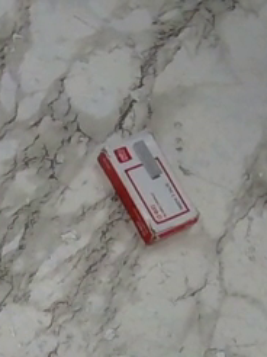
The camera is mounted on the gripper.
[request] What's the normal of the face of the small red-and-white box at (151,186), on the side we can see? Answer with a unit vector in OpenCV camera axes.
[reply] (0.27, -0.50, -0.82)
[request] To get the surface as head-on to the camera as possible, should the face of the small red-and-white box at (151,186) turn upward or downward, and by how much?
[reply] Turn it downward by 31 degrees
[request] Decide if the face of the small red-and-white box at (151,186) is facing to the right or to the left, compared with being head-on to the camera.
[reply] To the right
